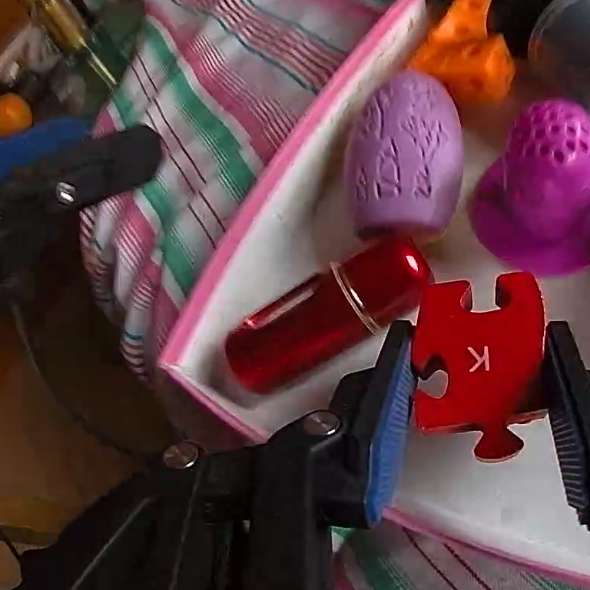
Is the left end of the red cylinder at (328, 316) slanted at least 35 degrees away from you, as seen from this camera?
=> no
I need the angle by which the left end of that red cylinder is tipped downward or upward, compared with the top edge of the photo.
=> 31 degrees downward
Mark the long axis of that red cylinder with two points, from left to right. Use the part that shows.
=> (233, 374) and (424, 257)
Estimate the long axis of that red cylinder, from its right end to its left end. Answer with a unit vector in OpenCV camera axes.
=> [-0.82, 0.51, 0.27]
